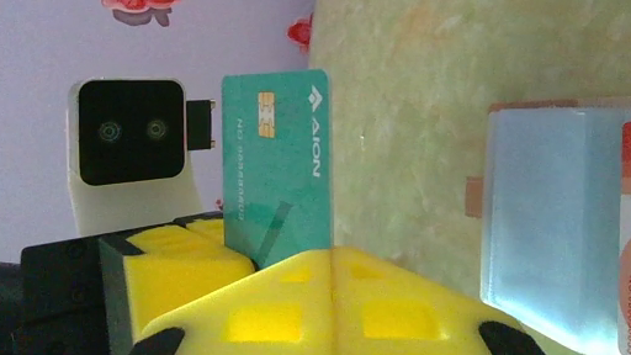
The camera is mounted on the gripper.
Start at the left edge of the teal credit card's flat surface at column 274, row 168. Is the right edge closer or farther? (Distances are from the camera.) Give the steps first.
Normal (right, down, forward): x=-0.74, y=0.18, z=-0.64
Result: closer
